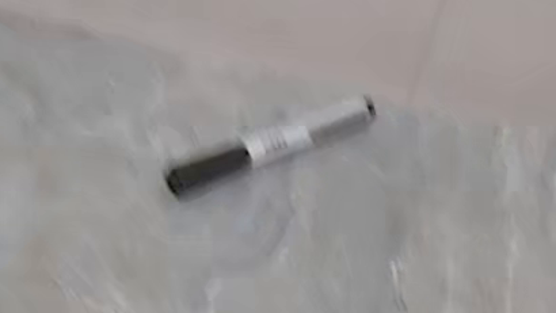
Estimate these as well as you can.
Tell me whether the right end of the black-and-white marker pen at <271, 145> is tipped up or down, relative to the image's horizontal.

up

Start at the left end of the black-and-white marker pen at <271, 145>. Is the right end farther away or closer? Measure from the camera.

farther away

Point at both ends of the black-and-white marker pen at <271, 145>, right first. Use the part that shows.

<375, 108> and <166, 182>

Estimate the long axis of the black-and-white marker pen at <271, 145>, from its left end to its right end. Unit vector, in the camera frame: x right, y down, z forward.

[0.66, -0.23, 0.72]

